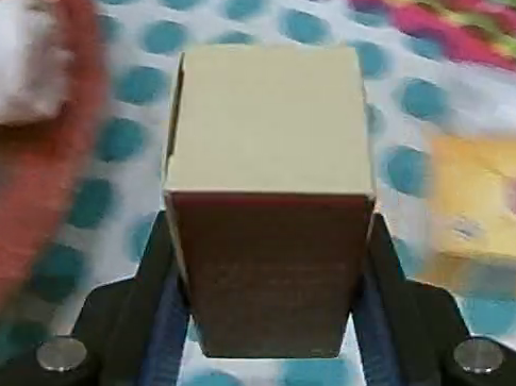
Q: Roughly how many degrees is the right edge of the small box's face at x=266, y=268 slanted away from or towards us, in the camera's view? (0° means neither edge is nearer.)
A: 0°
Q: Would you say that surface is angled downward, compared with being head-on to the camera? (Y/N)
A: Y
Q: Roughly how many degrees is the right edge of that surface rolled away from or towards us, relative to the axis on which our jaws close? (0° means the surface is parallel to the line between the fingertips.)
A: 0°
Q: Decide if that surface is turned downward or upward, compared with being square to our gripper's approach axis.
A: downward
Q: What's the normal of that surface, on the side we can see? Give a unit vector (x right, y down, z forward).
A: [-0.01, 0.81, -0.58]
